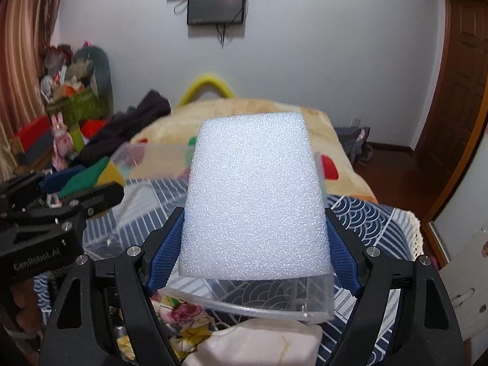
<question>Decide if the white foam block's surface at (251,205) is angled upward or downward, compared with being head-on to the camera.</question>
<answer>Up</answer>
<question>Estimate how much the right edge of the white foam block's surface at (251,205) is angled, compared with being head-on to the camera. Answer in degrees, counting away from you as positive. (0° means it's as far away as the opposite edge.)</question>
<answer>-6</answer>
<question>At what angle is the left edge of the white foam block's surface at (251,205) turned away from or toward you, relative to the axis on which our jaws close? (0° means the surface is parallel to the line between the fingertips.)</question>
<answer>6° away</answer>
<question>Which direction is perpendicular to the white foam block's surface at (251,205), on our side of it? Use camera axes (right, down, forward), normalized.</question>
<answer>(-0.13, -0.43, -0.89)</answer>
